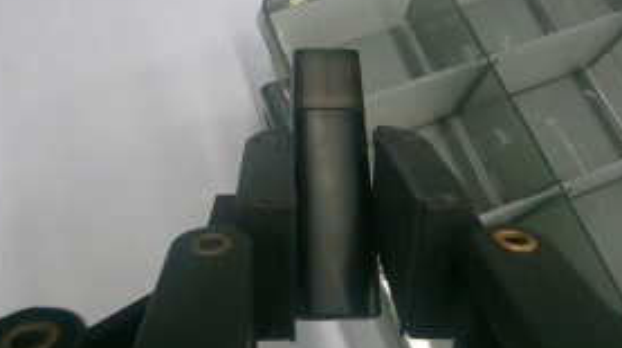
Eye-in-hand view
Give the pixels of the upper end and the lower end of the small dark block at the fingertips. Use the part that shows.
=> (x=328, y=48) and (x=338, y=318)
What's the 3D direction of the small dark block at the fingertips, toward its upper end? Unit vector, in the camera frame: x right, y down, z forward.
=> [-0.01, -0.89, 0.45]
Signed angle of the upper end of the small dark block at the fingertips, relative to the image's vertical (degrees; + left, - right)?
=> 2
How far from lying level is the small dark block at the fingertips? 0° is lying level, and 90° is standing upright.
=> 8 degrees
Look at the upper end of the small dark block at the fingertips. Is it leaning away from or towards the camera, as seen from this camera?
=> away
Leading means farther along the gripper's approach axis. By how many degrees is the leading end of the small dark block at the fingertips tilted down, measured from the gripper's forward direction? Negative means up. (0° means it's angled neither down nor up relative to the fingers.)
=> -46
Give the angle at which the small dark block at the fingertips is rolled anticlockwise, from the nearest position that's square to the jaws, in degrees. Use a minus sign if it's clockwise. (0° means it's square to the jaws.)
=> 0
